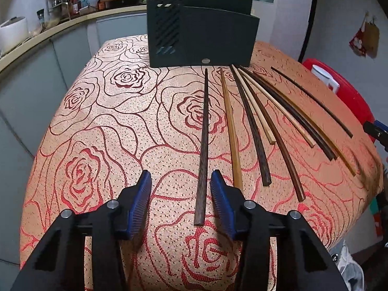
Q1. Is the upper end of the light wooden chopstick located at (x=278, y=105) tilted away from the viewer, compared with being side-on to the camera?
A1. yes

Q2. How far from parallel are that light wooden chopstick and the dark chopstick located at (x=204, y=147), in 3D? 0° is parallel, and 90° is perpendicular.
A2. 26°

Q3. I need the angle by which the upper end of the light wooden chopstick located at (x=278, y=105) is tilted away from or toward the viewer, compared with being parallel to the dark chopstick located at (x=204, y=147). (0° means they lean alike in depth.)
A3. toward by 21°

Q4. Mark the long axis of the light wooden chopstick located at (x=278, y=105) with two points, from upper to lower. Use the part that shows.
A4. (x=238, y=69) and (x=313, y=146)

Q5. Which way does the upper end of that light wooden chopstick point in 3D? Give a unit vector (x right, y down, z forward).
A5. [-0.36, -0.75, 0.56]

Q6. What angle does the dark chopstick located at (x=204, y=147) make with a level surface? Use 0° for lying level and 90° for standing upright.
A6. 1°

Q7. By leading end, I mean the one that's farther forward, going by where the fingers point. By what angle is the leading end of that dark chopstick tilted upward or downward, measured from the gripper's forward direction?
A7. up by 32°

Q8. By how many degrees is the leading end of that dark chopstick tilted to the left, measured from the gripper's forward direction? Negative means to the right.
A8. -10

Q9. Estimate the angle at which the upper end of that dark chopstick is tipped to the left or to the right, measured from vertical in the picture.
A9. right by 3°

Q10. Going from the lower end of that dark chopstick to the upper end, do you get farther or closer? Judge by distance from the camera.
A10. farther

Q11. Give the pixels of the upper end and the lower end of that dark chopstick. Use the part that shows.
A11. (x=206, y=68) and (x=198, y=225)

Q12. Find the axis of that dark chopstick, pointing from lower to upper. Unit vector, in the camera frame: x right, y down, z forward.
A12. [0.08, -0.77, 0.63]

